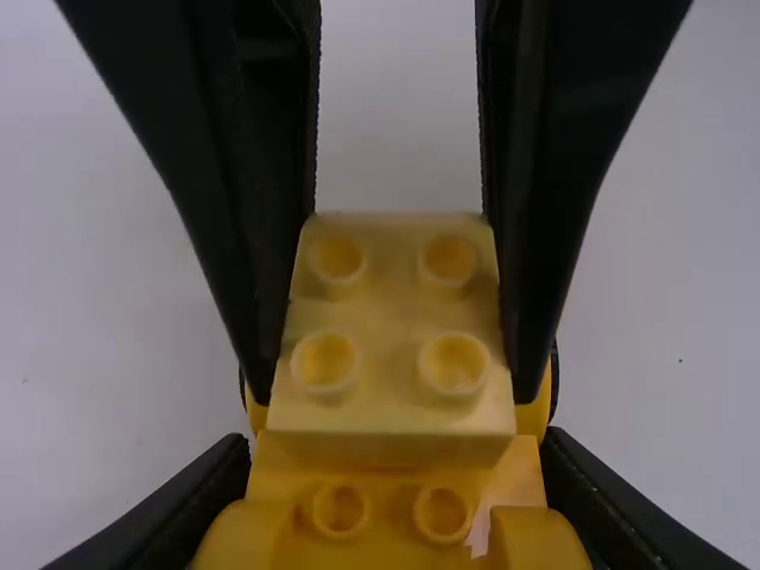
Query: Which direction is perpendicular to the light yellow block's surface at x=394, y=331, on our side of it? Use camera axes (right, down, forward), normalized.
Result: (0.02, -0.42, -0.91)
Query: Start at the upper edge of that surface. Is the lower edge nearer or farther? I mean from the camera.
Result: nearer
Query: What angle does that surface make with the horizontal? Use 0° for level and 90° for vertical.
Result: 11°
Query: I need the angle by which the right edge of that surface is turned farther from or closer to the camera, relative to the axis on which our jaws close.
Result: farther from the camera by 2°
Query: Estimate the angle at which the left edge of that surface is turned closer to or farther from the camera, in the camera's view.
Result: closer to the camera by 3°
